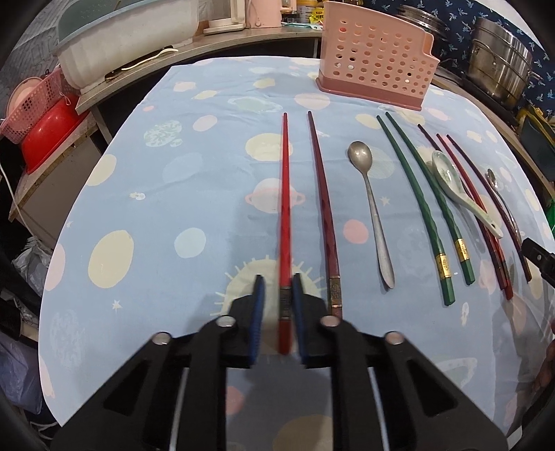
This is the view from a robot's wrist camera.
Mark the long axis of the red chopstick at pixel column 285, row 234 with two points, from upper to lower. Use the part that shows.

column 285, row 112 and column 284, row 354

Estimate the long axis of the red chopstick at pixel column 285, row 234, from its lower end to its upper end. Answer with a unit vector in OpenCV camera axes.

x=0.02, y=-0.85, z=0.52

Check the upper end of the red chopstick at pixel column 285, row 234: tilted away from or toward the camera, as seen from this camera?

Away

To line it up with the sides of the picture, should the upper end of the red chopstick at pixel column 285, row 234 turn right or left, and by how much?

0°

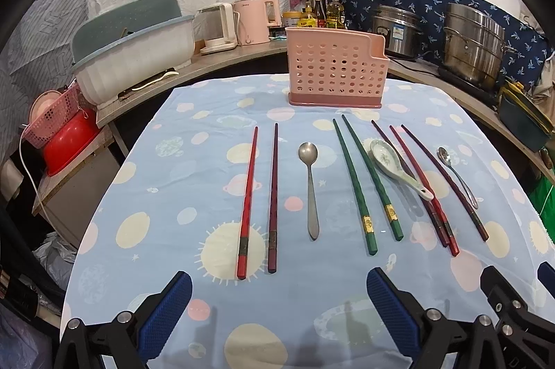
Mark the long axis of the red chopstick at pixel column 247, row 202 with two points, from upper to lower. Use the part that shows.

column 256, row 126 and column 241, row 279

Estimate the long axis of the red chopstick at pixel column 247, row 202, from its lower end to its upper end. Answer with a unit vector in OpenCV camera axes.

x=-0.01, y=-0.70, z=0.71

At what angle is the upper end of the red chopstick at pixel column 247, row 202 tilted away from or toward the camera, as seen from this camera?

47° away

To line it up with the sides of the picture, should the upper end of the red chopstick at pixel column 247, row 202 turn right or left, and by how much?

Turn it 6° left

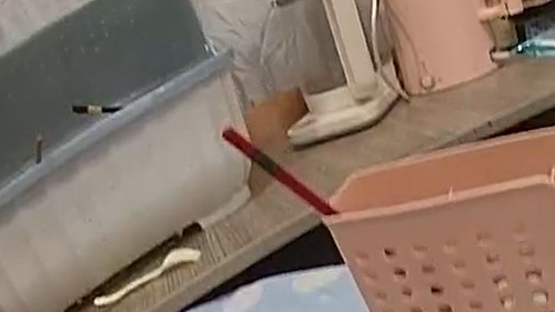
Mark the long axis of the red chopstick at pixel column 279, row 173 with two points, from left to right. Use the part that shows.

column 223, row 129 and column 336, row 217

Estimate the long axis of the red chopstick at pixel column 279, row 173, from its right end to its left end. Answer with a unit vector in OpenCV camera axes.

x=-0.76, y=-0.59, z=-0.28

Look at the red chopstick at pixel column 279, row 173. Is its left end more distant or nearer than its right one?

Nearer

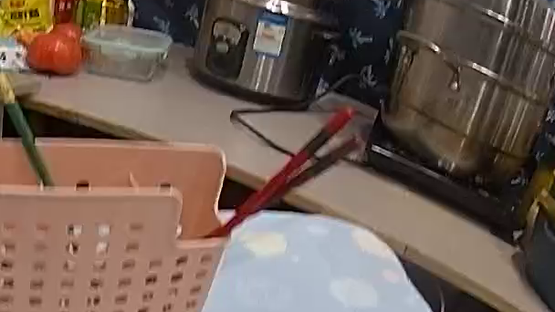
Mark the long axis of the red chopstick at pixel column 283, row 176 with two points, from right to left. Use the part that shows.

column 352, row 110 and column 213, row 243

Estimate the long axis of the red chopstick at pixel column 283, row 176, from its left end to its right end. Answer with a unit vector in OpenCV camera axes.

x=0.70, y=-0.68, z=-0.22

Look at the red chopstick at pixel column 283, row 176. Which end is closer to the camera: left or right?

Right

